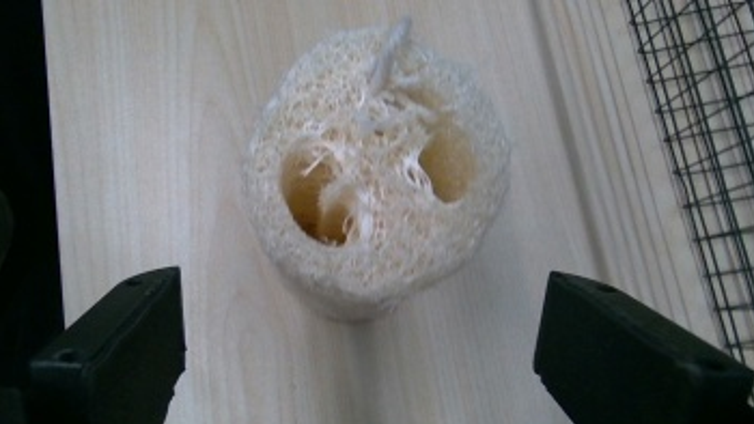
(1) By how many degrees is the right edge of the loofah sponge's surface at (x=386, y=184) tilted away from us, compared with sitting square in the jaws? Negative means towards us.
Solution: -1
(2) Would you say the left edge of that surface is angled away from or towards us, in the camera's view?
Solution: towards
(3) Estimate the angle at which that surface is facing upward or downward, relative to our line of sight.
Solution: up by 7°
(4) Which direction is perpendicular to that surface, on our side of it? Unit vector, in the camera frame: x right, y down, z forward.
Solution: (0.13, -0.07, -0.99)
